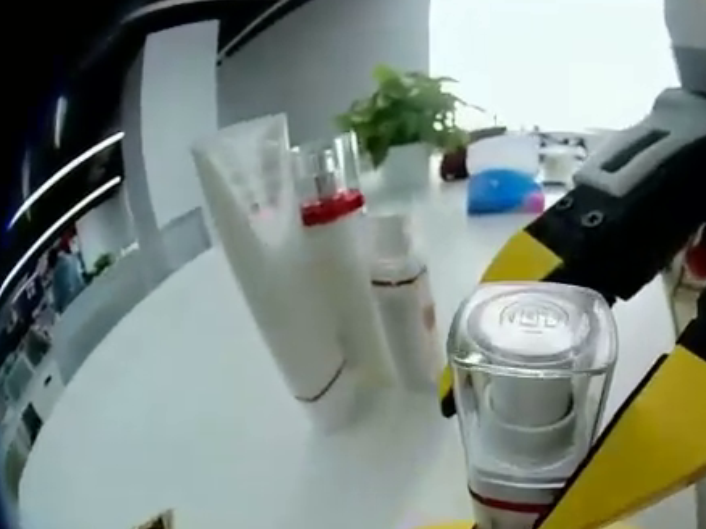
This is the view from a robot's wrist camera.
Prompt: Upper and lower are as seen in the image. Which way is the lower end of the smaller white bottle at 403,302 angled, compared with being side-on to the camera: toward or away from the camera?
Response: away

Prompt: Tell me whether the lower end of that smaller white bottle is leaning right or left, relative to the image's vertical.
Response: right

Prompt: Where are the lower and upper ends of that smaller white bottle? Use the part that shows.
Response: 425,390 and 385,213

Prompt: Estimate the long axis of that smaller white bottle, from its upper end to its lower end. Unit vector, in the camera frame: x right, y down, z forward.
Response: x=0.26, y=0.92, z=0.29

